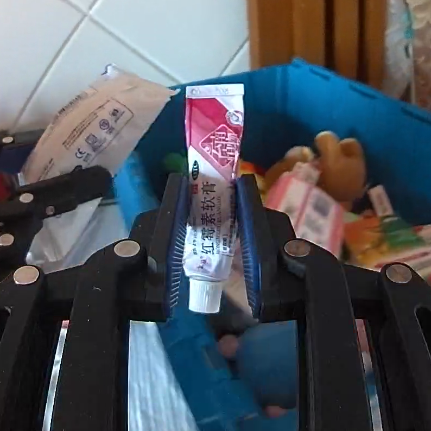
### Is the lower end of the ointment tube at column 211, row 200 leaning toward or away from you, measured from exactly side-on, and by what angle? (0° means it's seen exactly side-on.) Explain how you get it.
Ends: lower column 207, row 315; upper column 215, row 83
Axis, upper to lower (right, down, forward): (-0.03, 1.00, 0.09)
Result: away from me by 3°

